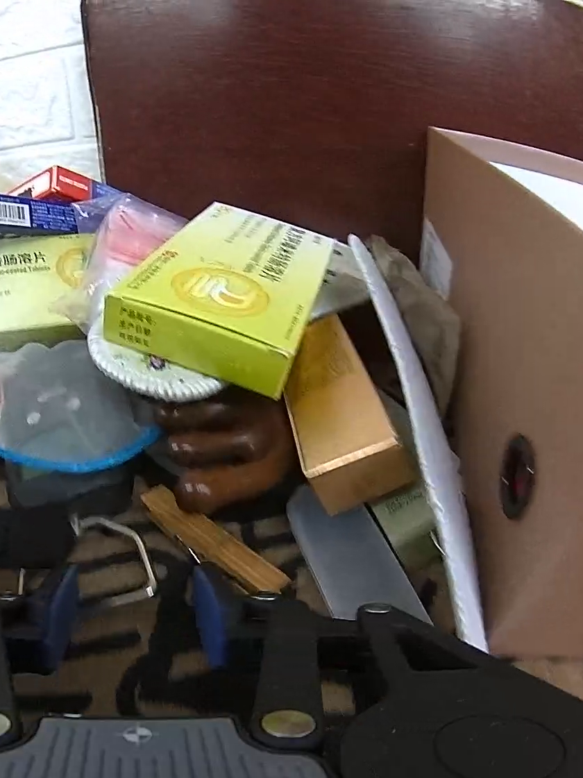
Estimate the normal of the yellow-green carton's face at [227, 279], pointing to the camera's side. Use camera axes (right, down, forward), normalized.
(0.26, -0.76, -0.59)
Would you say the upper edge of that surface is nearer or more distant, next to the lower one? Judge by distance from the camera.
More distant.
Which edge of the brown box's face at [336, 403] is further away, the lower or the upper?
Upper.
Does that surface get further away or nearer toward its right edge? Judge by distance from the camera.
Nearer.
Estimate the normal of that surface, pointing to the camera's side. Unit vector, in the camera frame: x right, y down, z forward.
(-0.39, -0.67, -0.63)
